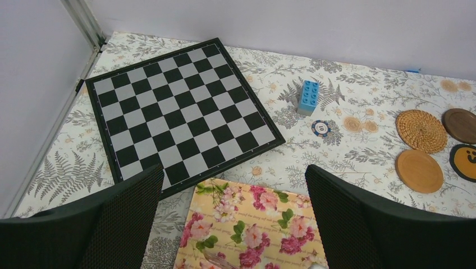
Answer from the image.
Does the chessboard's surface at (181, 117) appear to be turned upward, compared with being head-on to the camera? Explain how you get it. Normal (right, down, forward): x=0.05, y=-0.46, z=-0.89
Result: Yes
